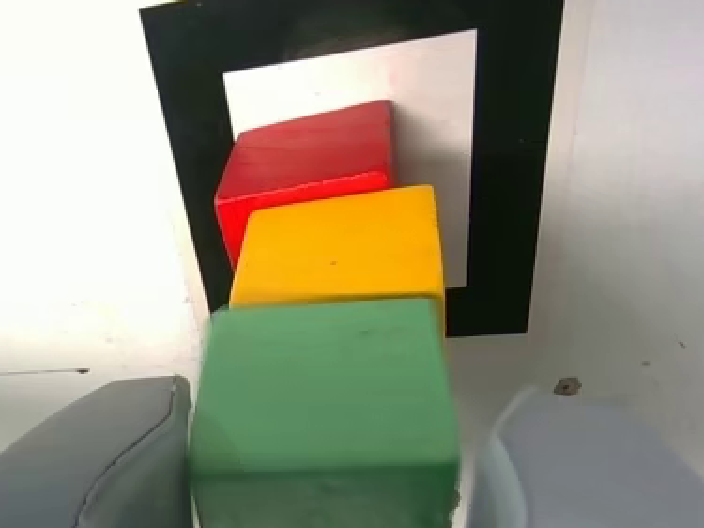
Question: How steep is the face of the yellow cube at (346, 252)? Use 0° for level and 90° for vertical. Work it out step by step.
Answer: Normal (right, down, forward): x=-0.12, y=-0.84, z=-0.52
Up: x=-0.02, y=0.51, z=-0.86
Result: 88 degrees

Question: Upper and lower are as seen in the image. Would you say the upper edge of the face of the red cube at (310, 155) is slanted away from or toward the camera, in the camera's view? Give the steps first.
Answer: Normal (right, down, forward): x=-0.15, y=-0.85, z=-0.50
Result: Away

